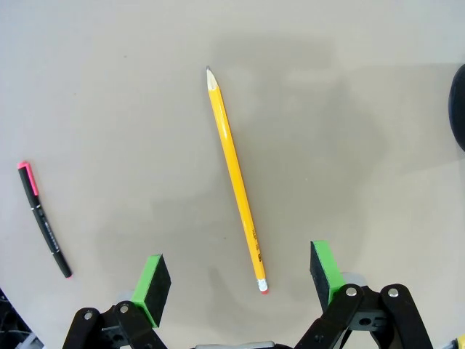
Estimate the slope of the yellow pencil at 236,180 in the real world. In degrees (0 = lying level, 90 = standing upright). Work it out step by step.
Ends: upper 208,67; lower 265,293
Axis, lower to upper (right, down, forward): (-0.24, -0.94, -0.25)
Up: (-0.11, 0.29, -0.95)
Result: 0 degrees
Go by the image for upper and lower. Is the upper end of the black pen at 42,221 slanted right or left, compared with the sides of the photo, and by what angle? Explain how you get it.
Ends: upper 21,162; lower 69,277
Result: left by 22 degrees
